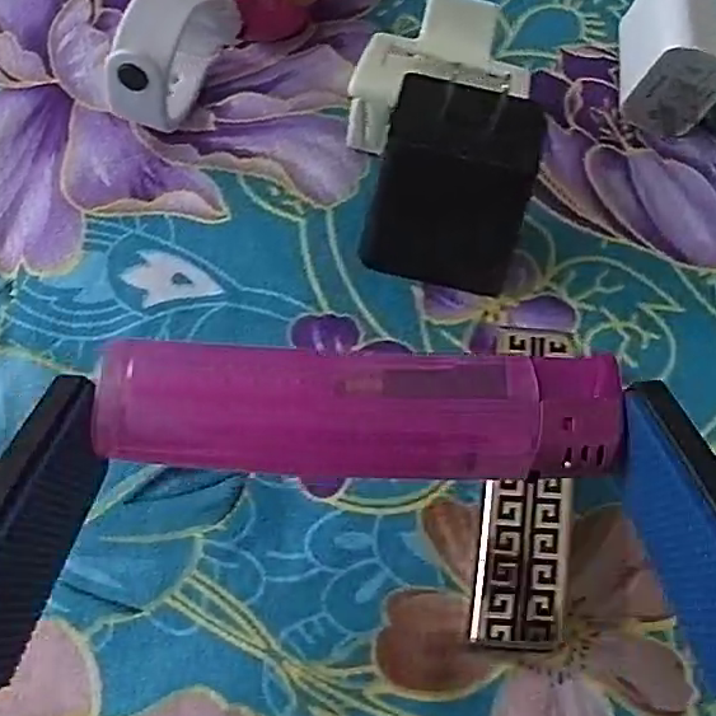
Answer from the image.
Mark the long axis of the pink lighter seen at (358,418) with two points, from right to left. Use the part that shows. (622,421) and (94,395)
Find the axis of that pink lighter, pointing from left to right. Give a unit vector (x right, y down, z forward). (1.00, 0.05, 0.02)
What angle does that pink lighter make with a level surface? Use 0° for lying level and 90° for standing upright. 3°
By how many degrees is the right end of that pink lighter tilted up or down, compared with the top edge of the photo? Down by 3°
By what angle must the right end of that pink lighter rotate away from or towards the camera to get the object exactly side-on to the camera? Turn it towards the camera by 1°
